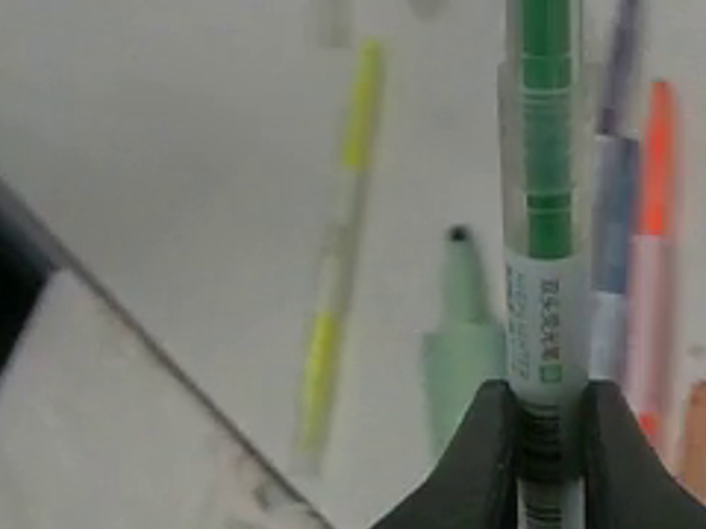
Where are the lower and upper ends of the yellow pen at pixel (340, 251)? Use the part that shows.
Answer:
(305, 465) and (375, 39)
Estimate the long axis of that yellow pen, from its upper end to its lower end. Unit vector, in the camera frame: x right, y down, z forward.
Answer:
[-0.15, 0.98, -0.09]
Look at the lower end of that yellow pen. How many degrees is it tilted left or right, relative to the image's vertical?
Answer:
left by 9°
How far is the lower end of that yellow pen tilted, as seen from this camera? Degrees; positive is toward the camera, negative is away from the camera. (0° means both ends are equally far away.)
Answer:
6
